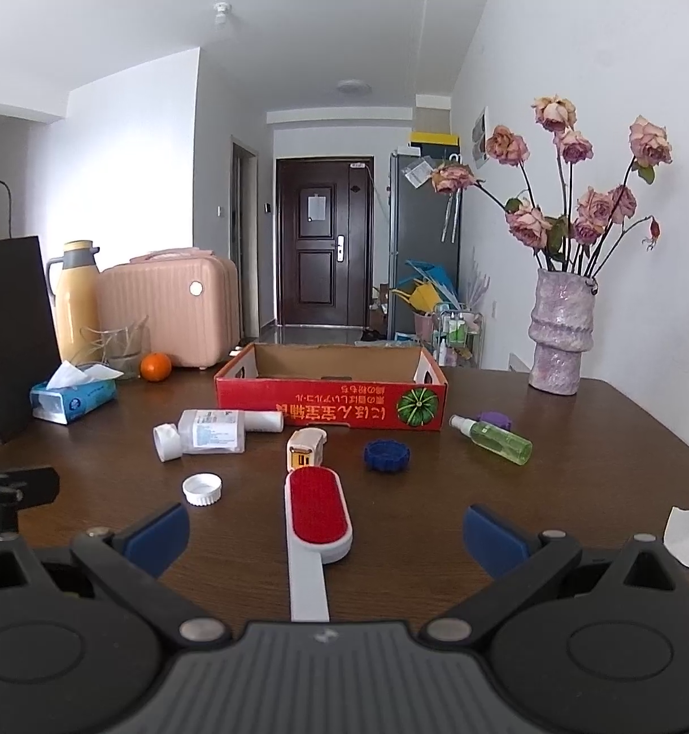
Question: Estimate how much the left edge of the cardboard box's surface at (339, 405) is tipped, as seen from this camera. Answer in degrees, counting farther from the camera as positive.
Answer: 3

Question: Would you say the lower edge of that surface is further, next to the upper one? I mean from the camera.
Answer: yes

